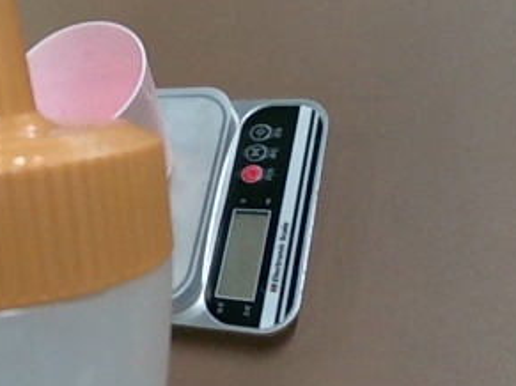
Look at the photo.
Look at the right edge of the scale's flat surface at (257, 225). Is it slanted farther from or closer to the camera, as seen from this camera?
Closer
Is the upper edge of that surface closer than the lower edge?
No
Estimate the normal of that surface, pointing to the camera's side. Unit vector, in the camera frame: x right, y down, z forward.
x=-0.17, y=-0.51, z=-0.84
